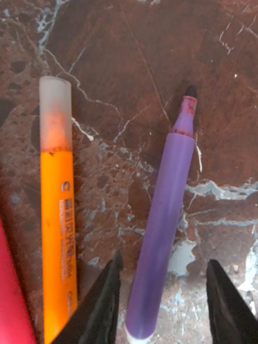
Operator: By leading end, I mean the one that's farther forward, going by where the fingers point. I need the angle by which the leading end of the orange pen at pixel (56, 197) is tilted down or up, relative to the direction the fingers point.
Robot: Up by 59°.
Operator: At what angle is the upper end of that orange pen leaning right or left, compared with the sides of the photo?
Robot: Left by 1°.
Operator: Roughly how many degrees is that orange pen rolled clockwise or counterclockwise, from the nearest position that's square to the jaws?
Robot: Counterclockwise by 3°.
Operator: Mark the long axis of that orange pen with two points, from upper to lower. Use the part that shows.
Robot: (55, 77) and (59, 340)
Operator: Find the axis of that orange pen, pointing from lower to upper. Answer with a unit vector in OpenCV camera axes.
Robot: [-0.05, -1.00, -0.02]
